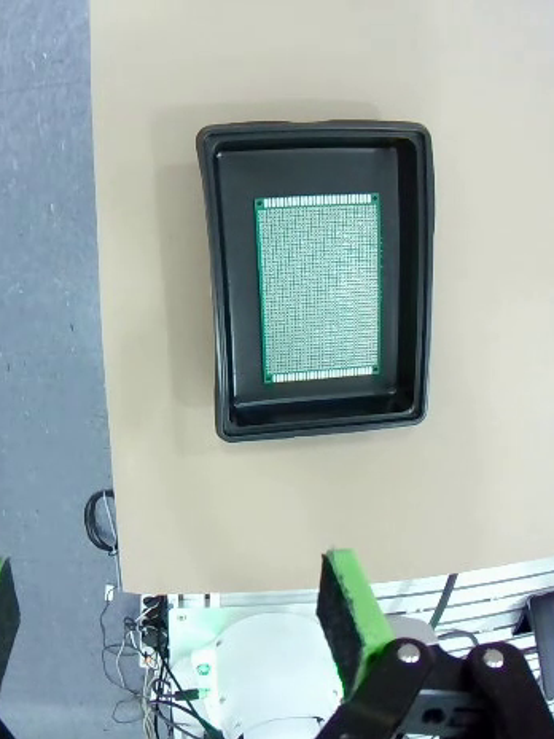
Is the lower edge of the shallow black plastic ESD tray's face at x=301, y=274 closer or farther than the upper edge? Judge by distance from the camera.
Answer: farther
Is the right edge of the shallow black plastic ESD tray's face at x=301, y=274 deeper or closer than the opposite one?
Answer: deeper
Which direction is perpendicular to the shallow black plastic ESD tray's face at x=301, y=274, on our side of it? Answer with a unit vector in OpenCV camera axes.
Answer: [0.16, 0.33, -0.93]
